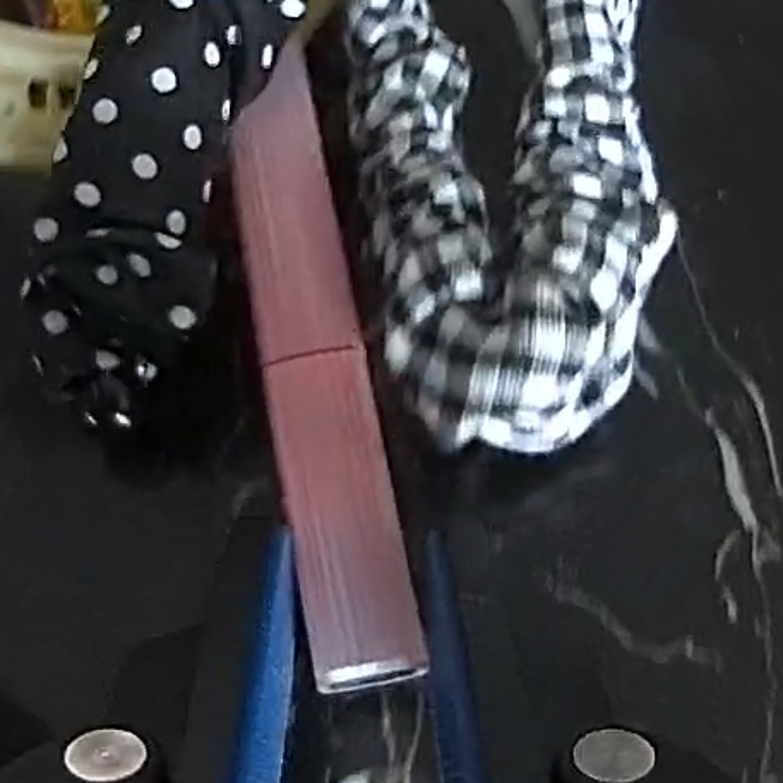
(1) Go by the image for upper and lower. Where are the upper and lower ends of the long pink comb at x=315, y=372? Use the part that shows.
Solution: x=255, y=58 and x=379, y=685
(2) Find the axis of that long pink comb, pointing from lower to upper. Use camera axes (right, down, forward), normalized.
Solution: [-0.21, -0.91, 0.35]
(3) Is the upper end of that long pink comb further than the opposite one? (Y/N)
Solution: Y
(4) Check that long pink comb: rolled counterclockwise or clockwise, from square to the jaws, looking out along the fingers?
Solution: Counterclockwise
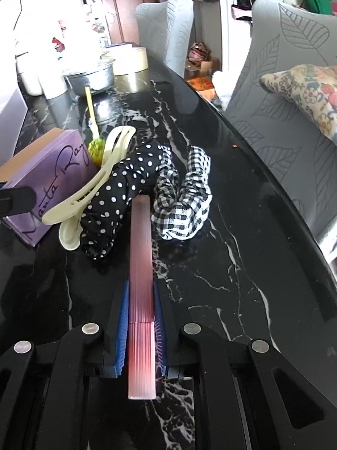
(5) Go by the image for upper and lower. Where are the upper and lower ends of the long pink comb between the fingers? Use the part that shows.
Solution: x=140, y=195 and x=141, y=399
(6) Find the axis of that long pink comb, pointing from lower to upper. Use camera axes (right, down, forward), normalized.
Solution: [-0.09, -0.76, 0.65]
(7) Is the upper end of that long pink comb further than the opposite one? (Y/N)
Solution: Y
